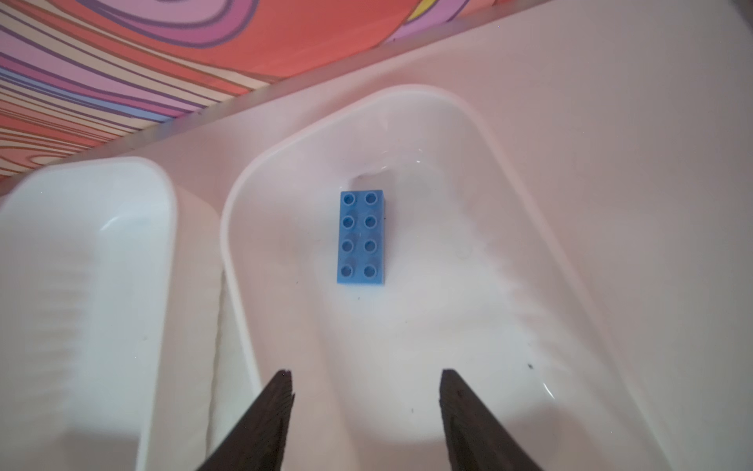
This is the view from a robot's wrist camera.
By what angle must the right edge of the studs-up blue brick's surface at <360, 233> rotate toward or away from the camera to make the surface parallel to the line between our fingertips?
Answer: turn it away from the camera by 9°
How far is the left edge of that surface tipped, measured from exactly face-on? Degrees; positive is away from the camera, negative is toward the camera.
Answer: 9
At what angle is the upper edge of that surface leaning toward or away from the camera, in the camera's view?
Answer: away from the camera by 13°
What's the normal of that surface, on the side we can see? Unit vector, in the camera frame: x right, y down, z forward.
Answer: (-0.10, -0.21, -0.97)
